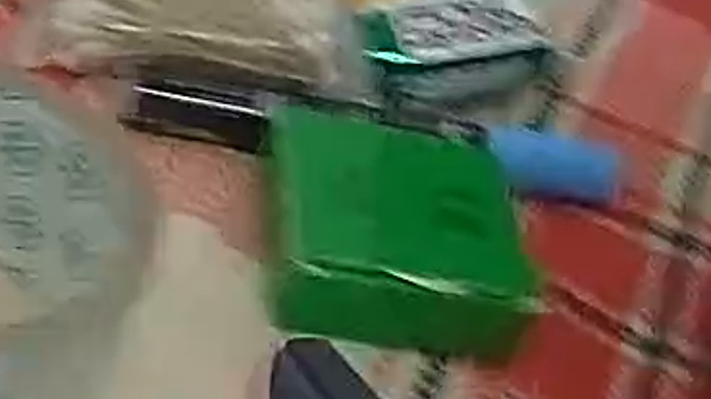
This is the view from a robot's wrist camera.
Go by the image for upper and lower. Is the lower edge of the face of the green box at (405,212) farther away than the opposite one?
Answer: No
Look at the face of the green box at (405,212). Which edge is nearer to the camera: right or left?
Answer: The left edge
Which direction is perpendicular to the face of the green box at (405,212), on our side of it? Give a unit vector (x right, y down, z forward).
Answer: [0.30, -0.76, -0.58]
